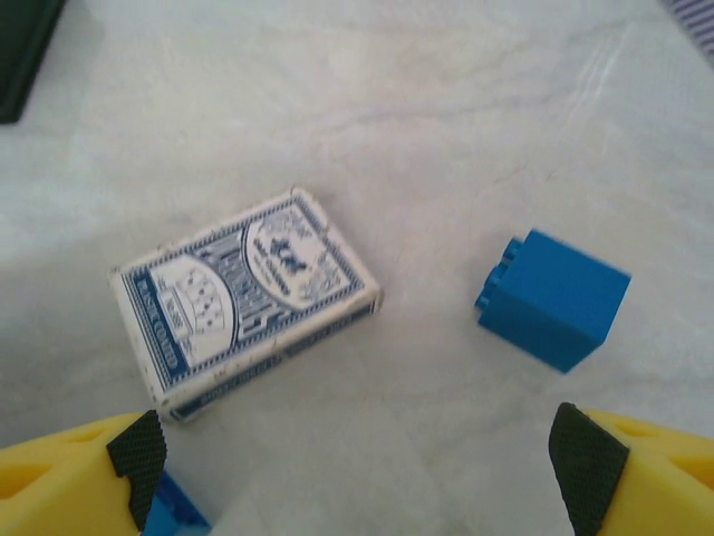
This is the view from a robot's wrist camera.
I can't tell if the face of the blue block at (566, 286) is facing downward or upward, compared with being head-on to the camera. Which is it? up
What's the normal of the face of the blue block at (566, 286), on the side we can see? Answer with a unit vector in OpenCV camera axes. (-0.05, -0.49, -0.87)
